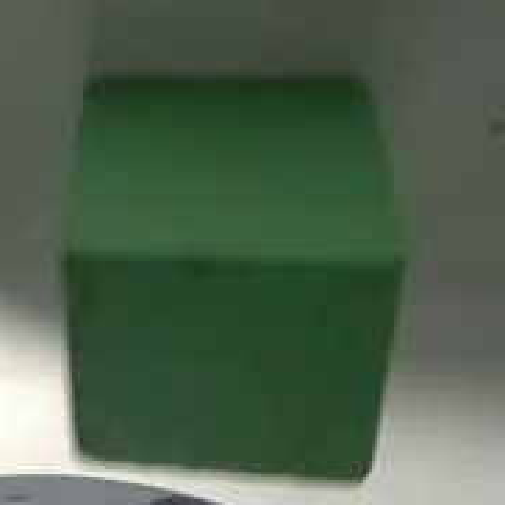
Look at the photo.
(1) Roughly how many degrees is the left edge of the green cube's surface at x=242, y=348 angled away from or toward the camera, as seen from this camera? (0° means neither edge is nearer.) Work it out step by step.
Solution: Normal (right, down, forward): (0.07, 0.56, -0.83)
Result: Toward by 4°.
